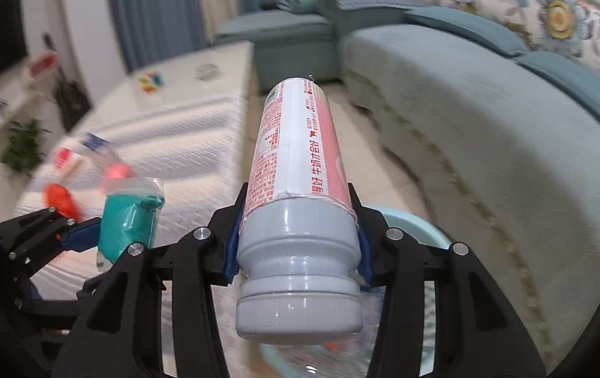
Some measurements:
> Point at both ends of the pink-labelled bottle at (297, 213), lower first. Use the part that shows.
(302, 345) and (293, 78)
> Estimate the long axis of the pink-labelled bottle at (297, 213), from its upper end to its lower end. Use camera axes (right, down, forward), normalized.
x=0.03, y=0.78, z=-0.63
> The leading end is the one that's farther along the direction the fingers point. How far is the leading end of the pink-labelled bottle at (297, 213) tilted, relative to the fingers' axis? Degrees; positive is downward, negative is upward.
-23
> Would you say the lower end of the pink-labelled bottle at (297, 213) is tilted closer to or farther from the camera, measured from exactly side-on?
closer to the camera
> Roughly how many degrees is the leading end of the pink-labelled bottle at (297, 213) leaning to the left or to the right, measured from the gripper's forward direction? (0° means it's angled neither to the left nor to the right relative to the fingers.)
2 degrees to the left
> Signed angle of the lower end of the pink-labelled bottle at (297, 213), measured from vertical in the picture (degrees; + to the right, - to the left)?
2
